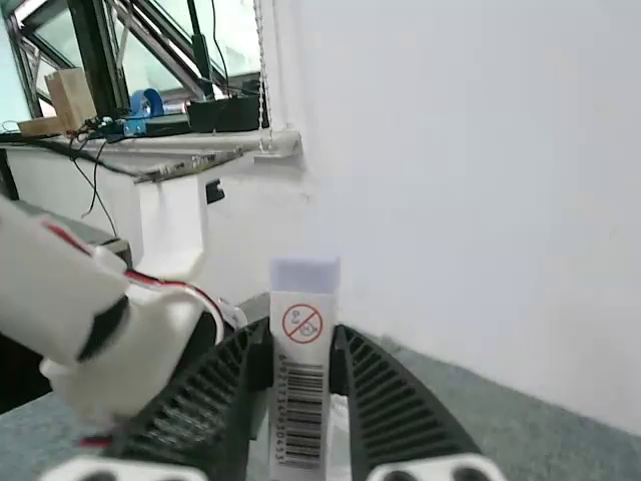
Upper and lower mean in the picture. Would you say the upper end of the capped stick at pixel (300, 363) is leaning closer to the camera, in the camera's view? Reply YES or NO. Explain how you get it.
Ends: upper (303, 259); lower (298, 480)
Axis, lower to upper (right, down, forward): [0.03, -0.99, -0.11]
Result: YES

